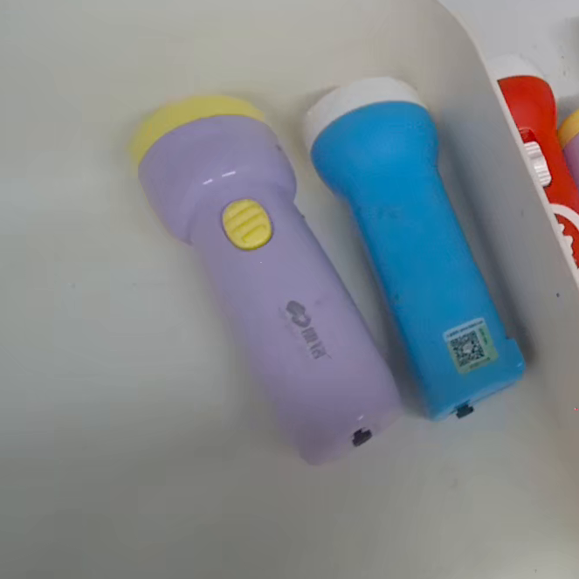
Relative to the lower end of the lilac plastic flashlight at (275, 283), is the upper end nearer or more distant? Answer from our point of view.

More distant

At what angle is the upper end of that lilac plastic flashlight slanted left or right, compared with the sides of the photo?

Left by 28°

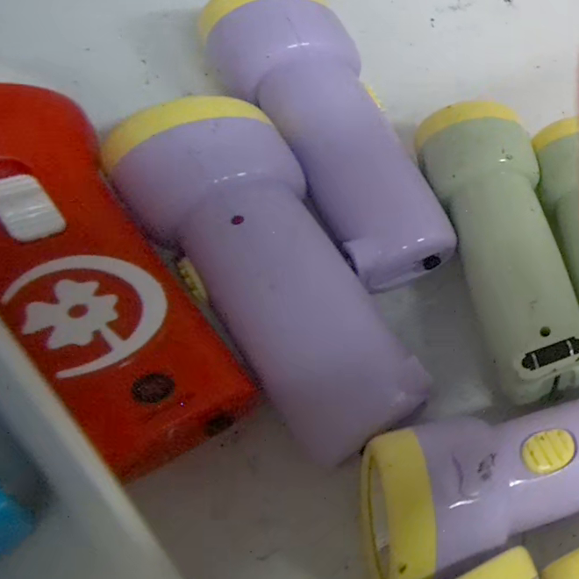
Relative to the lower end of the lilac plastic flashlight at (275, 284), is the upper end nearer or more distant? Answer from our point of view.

More distant

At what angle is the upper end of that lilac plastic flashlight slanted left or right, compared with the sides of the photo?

Left by 34°

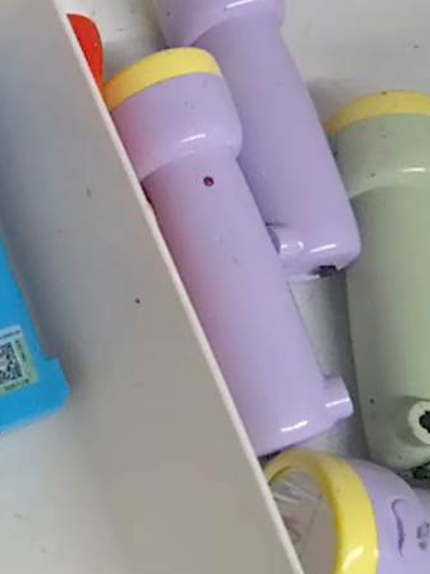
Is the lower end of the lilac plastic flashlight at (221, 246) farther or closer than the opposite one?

Closer

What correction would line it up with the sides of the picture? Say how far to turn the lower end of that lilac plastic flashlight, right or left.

Turn it left by 22°

